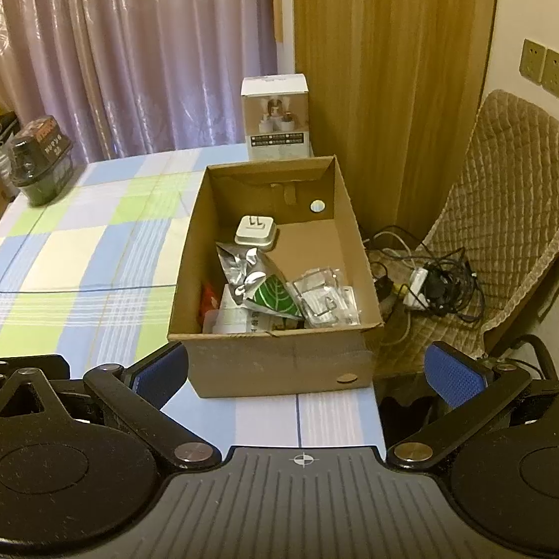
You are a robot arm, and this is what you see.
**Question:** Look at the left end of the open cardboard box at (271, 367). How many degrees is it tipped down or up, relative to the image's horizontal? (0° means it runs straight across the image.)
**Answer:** Down by 2°

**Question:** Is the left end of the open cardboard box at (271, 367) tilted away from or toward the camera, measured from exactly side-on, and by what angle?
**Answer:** Away by 3°

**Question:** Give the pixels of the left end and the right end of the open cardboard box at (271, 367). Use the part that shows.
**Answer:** (168, 367) and (373, 360)

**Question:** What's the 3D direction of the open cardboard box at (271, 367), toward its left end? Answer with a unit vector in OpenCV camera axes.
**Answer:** [-1.00, 0.05, 0.02]

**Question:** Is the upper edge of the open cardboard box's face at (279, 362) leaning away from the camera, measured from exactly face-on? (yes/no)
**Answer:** No

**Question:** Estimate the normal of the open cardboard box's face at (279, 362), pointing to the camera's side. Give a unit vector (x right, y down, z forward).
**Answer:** [0.02, 0.72, -0.70]

